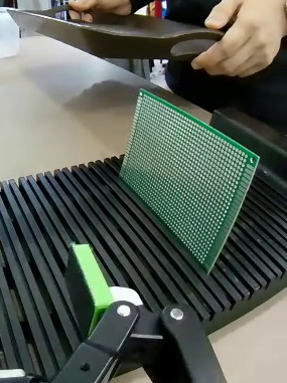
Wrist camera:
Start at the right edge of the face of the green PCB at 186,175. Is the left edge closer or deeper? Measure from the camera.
Deeper
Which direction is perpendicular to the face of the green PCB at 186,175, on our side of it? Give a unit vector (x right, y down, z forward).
x=-0.80, y=0.03, z=-0.61
